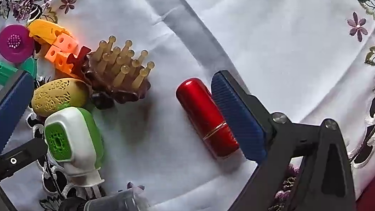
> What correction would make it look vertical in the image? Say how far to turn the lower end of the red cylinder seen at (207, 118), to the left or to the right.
turn it left by 29°
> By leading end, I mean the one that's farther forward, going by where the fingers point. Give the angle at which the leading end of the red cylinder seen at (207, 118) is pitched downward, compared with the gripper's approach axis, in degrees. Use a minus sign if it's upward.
-26
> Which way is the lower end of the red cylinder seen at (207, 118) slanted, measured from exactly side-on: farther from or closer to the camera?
closer
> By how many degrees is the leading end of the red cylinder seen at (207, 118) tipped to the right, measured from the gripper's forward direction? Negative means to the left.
-20
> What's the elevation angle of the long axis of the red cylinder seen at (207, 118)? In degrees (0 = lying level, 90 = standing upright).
3°
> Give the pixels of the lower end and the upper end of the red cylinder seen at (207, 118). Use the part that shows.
(227, 155) and (185, 80)
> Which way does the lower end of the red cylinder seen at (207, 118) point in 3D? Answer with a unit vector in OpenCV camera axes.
(0.46, 0.85, -0.25)
